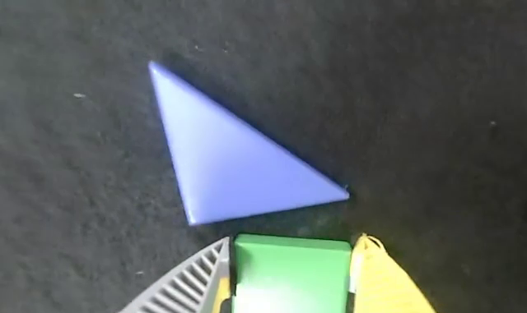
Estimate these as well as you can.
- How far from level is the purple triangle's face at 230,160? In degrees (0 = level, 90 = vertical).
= 1 degree
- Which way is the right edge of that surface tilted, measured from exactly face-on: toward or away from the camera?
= toward the camera
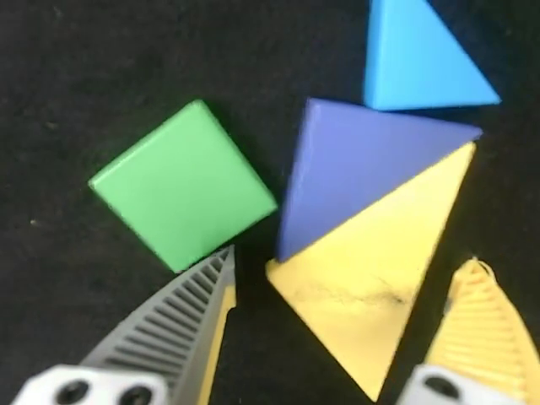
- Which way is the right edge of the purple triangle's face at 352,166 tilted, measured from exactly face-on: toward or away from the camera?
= away from the camera
